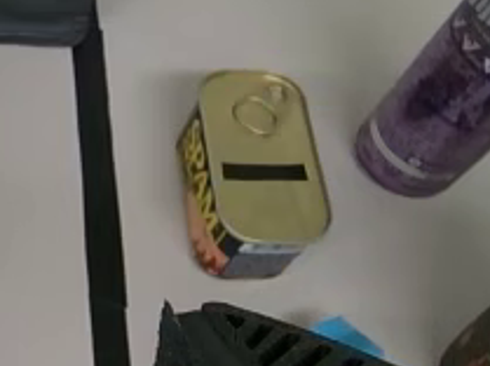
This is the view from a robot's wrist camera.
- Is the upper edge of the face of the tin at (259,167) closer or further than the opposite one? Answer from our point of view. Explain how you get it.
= Normal (right, down, forward): [0.32, -0.51, -0.80]
Result: Further.
